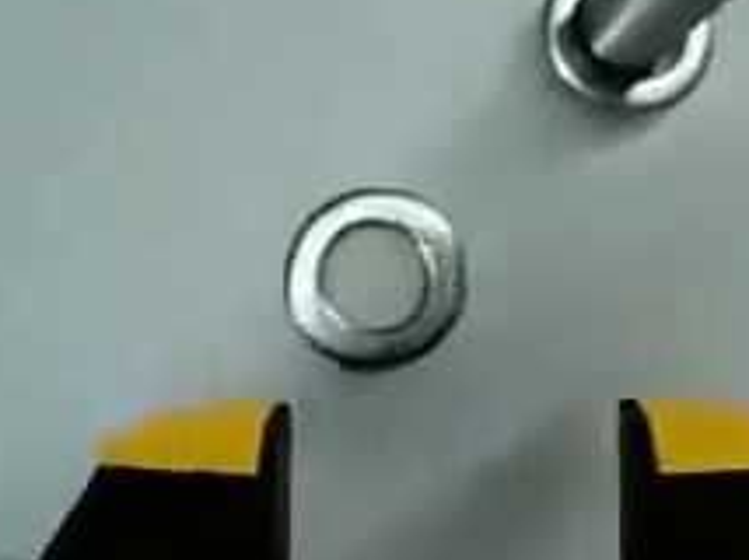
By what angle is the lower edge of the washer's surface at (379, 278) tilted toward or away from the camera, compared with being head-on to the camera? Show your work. Normal (right, down, forward): (-0.05, 0.03, -1.00)
Result: 2 degrees away from the camera
